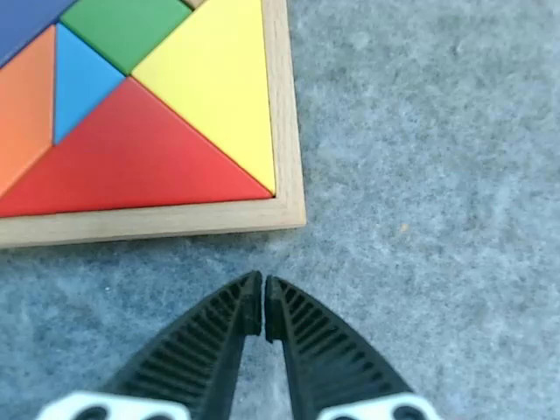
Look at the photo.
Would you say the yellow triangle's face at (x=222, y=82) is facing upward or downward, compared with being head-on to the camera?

up

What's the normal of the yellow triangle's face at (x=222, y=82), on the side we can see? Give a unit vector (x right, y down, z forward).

(0.05, -0.18, -0.98)

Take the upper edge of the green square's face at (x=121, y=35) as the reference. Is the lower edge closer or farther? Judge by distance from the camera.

closer

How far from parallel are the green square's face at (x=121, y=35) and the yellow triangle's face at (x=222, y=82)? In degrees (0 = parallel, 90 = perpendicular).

2 deg

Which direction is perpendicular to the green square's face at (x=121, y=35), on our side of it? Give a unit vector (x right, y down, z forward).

(0.03, -0.19, -0.98)

